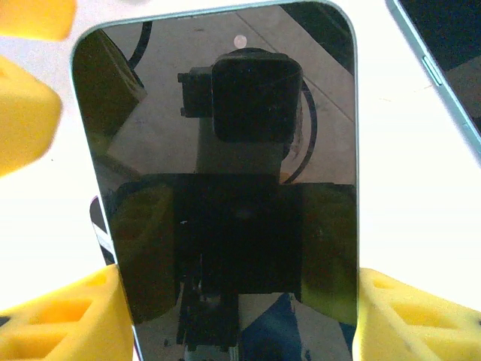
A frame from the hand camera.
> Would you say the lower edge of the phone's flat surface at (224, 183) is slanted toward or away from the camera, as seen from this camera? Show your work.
Normal (right, down, forward): (0.01, 0.24, -0.97)
Result: away
